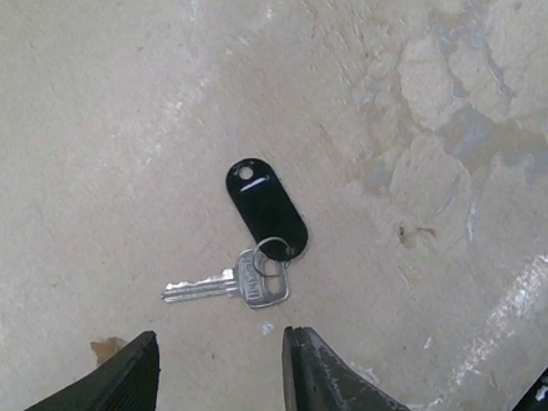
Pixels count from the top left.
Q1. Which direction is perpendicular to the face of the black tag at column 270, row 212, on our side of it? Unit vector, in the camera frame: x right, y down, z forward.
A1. (-0.02, -0.25, -0.97)

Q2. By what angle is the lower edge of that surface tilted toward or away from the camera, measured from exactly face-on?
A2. toward by 13 degrees

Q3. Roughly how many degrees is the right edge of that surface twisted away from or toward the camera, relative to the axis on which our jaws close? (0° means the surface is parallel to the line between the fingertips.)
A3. toward by 4 degrees

